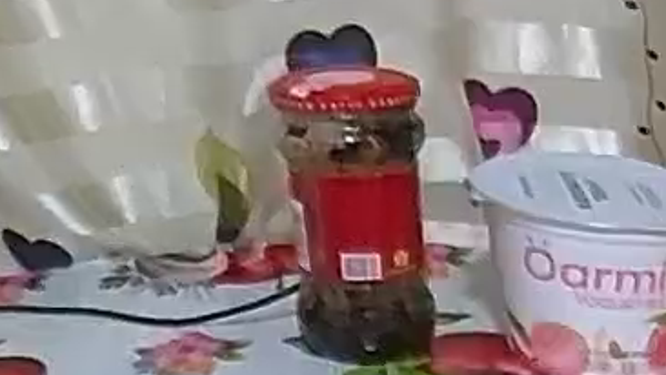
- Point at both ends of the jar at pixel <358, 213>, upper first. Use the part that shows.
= <338, 66> and <373, 361>
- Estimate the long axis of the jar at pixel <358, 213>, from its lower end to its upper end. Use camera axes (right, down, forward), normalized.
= (-0.09, -0.95, -0.30)
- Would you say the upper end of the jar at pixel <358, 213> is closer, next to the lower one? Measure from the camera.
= yes
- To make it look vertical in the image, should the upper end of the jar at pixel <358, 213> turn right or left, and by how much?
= turn it right by 7 degrees
